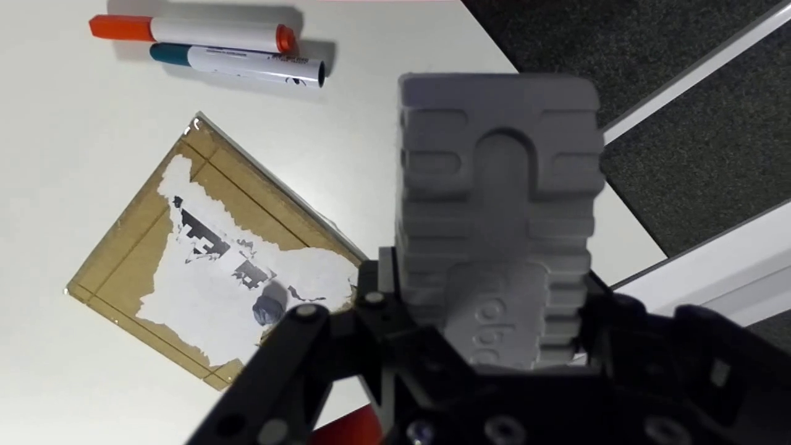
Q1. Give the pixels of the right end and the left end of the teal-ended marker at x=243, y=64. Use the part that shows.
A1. x=325, y=75 and x=149, y=51

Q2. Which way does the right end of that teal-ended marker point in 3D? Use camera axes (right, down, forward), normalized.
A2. [0.98, 0.17, -0.10]

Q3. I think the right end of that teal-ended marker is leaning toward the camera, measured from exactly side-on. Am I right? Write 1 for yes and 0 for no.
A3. 1

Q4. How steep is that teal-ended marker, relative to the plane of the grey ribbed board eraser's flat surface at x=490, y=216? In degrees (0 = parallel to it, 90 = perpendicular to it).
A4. 9°.

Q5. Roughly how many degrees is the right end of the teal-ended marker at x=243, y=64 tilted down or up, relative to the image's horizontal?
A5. Down by 8°.

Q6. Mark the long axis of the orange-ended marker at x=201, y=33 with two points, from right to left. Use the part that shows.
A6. x=296, y=39 and x=89, y=25

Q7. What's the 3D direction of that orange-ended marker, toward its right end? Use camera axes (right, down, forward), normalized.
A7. [0.99, 0.11, -0.09]

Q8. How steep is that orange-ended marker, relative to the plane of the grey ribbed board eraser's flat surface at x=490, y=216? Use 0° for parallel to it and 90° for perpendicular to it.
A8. 8°.

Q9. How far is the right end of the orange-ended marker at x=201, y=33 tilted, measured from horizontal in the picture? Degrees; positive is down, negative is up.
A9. 4

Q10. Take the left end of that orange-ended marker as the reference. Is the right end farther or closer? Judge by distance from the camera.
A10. Closer.

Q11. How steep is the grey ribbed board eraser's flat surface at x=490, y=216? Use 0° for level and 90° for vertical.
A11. 22°.

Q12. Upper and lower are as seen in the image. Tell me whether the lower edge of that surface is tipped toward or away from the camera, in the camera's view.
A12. Away.

